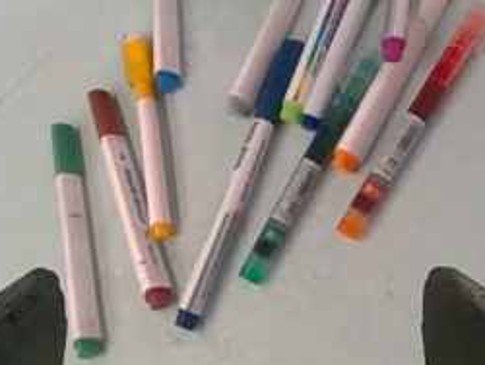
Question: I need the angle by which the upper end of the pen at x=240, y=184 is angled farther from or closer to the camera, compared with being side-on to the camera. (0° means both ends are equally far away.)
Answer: 13 degrees farther from the camera

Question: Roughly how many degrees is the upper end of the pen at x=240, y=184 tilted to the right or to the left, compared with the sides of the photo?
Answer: 21 degrees to the right

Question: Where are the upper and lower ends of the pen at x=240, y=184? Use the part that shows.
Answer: x=294, y=39 and x=185, y=329

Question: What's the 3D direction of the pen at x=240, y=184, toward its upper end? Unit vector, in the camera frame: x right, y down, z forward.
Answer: x=0.35, y=-0.91, z=0.22

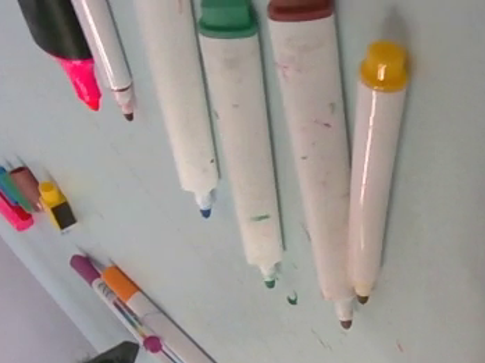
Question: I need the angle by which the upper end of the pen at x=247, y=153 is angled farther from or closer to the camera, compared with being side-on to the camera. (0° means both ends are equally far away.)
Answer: 43 degrees closer to the camera

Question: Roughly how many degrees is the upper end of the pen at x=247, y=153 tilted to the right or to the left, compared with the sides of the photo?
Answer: 10 degrees to the left

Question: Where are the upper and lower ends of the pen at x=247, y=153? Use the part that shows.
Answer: x=220, y=0 and x=271, y=287

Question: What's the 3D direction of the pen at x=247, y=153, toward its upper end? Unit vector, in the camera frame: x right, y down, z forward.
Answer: x=-0.11, y=-0.72, z=-0.69

